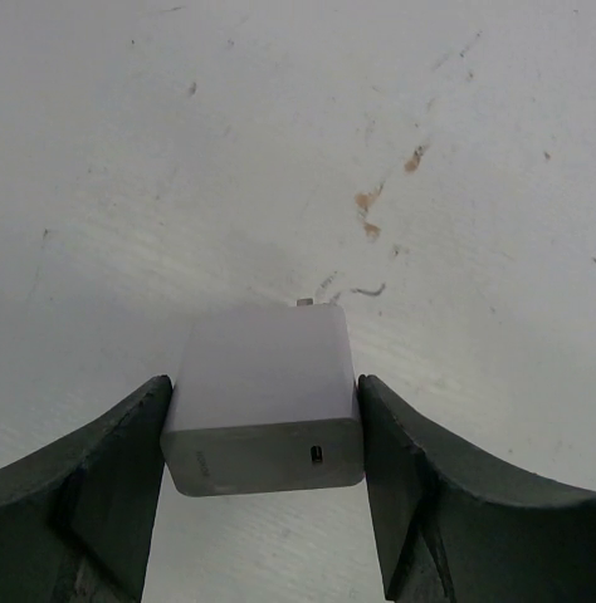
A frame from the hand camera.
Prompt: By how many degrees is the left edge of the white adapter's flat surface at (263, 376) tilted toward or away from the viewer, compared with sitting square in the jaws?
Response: Away by 5 degrees

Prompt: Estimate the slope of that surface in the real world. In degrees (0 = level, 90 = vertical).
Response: 58 degrees

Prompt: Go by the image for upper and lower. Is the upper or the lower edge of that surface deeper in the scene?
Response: Upper

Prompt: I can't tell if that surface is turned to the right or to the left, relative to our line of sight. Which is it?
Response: Left

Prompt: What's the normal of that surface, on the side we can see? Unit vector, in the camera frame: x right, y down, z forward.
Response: (-0.07, -0.87, -0.49)

